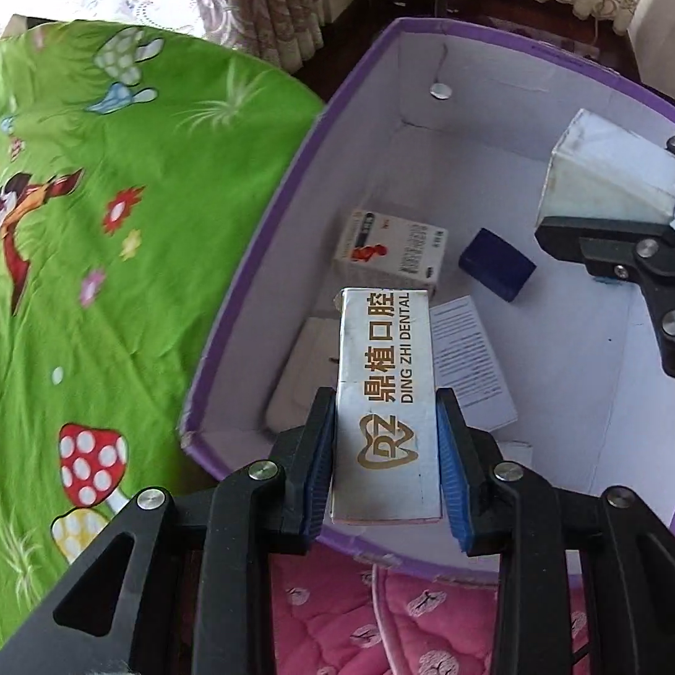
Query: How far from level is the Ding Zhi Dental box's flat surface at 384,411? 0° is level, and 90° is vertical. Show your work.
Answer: Normal (right, down, forward): (-0.08, -0.51, -0.86)
Up: (-0.18, -0.21, -0.96)
Result: 19°
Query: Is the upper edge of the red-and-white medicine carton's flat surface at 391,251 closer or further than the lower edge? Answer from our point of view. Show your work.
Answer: Normal (right, down, forward): (-0.14, -0.22, -0.97)
Result: further
